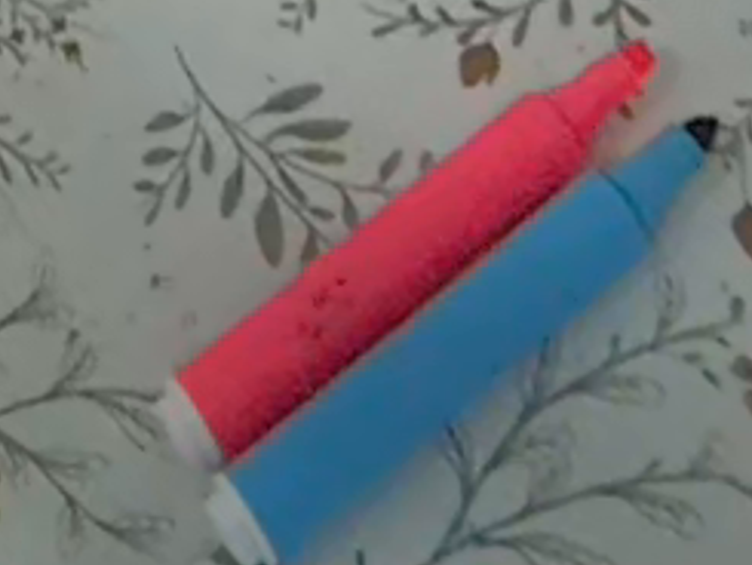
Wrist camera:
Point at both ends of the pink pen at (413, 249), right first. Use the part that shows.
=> (652, 54) and (176, 444)
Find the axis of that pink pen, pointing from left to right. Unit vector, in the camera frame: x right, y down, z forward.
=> x=0.77, y=-0.59, z=0.23
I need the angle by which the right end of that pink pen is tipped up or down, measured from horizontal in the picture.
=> Up by 39°
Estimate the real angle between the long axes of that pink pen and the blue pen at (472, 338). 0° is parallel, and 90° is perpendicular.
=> 1°
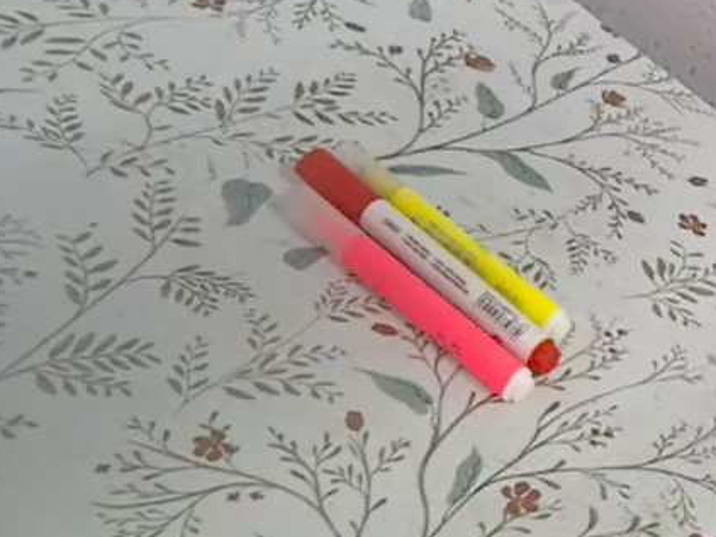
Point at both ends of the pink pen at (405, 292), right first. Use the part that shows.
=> (520, 387) and (280, 189)
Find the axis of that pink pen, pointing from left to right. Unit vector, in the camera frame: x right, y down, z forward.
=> x=0.63, y=0.54, z=-0.56
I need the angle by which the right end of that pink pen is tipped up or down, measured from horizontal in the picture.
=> Down by 39°
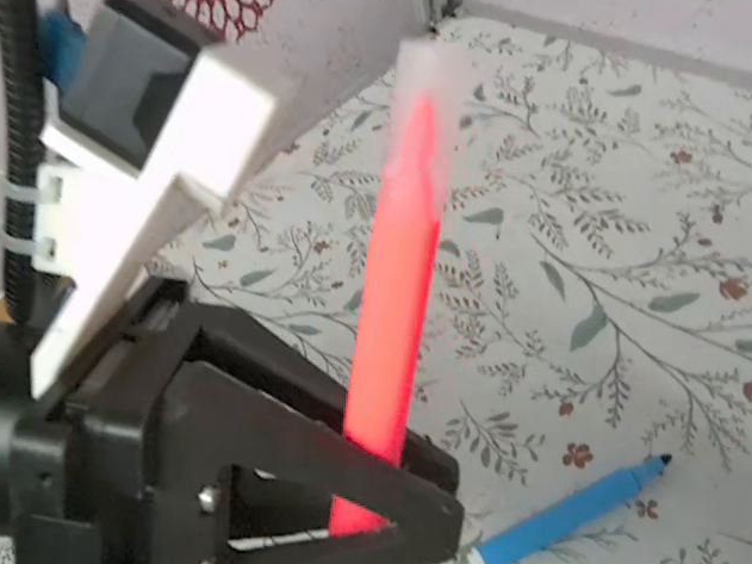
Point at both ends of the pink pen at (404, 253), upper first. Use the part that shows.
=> (440, 42) and (370, 456)
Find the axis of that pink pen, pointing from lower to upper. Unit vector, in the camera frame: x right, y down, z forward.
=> x=0.16, y=-0.93, z=-0.34
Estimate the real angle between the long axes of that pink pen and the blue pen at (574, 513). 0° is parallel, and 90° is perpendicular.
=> 62°
